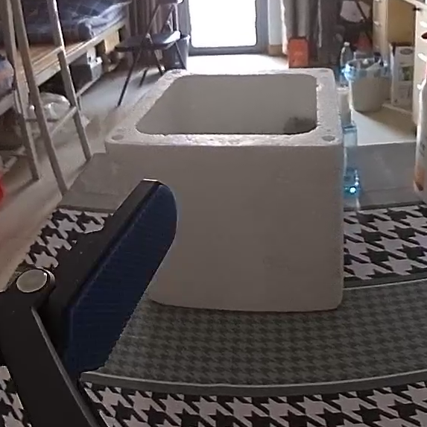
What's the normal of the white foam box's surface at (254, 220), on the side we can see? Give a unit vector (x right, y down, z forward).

x=-0.18, y=0.57, z=-0.80

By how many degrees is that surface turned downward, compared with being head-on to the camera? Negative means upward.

36

